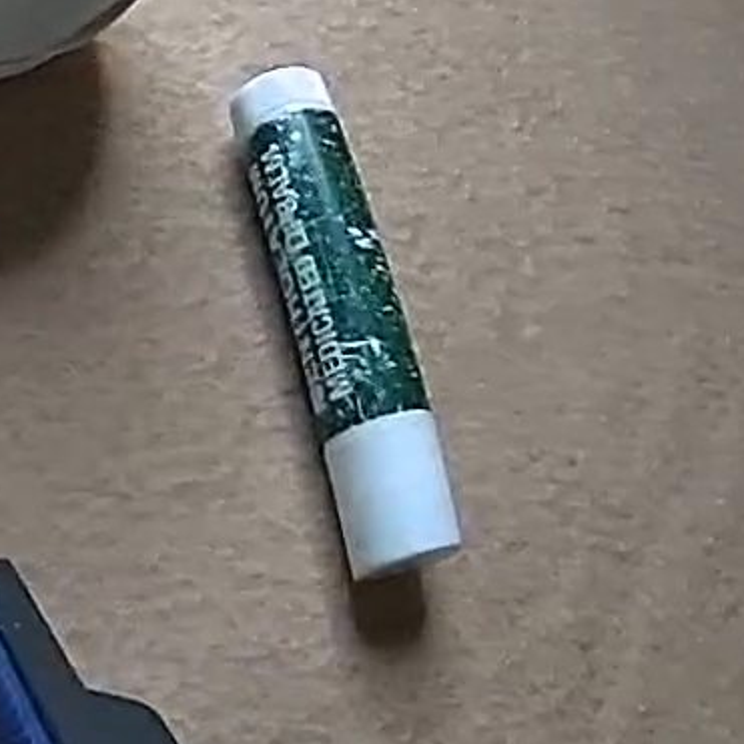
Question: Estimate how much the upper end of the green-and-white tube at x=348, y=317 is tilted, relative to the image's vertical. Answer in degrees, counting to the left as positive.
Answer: 15

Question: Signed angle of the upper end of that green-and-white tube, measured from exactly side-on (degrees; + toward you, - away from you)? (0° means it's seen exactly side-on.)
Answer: -19

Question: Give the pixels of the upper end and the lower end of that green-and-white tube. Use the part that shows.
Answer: x=271, y=69 and x=406, y=570

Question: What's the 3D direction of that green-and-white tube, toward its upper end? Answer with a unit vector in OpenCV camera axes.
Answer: (-0.26, -0.93, 0.26)

